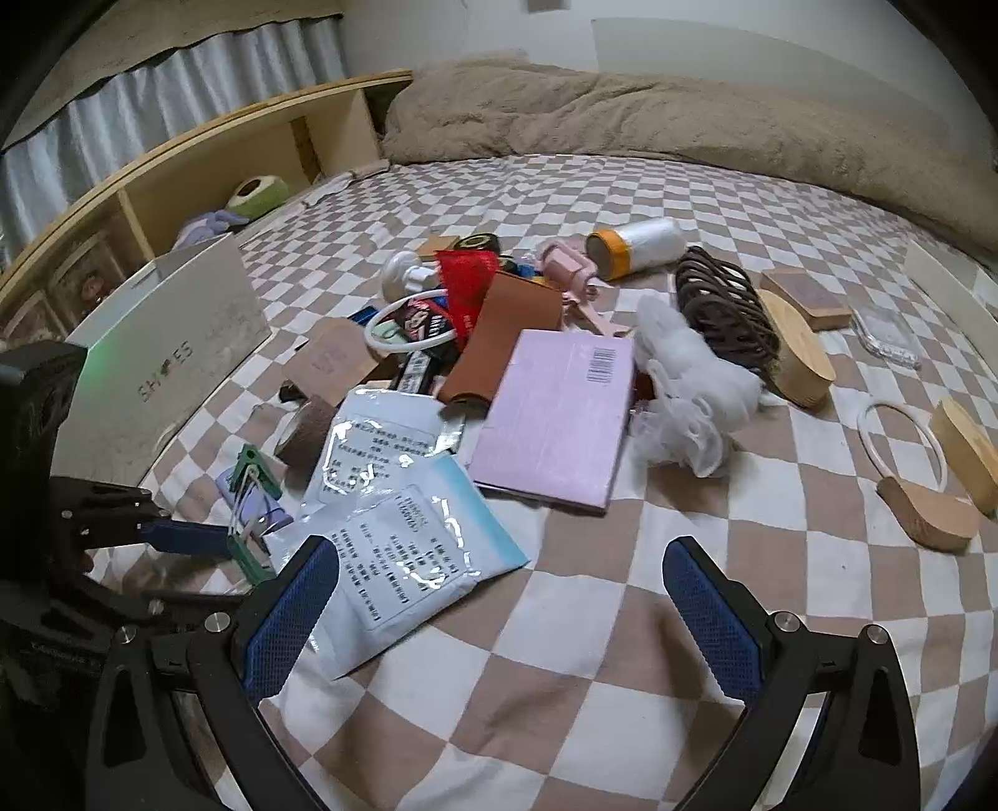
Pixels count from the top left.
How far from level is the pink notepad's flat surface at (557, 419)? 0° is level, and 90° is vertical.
12°

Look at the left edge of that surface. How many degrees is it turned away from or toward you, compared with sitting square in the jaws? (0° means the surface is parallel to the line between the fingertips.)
15° away

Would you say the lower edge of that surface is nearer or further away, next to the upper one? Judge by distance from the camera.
nearer

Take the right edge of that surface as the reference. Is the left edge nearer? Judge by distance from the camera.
no

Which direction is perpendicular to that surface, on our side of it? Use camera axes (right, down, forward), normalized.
x=-0.26, y=-0.55, z=-0.79

